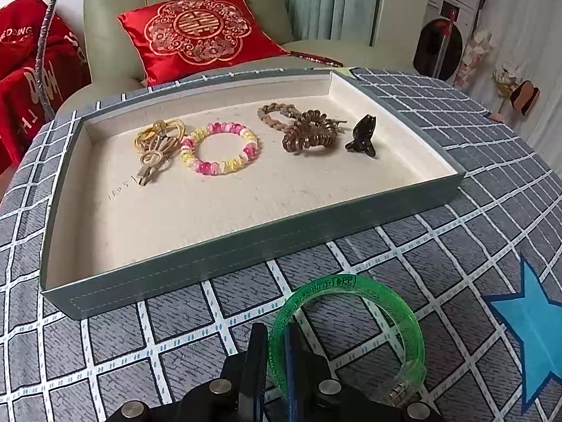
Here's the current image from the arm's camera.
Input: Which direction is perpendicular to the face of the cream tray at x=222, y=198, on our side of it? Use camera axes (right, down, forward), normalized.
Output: x=0.06, y=-0.69, z=-0.72
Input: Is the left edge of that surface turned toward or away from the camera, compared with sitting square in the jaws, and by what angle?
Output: toward the camera by 2°
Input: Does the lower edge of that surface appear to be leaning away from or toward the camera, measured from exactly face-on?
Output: toward the camera
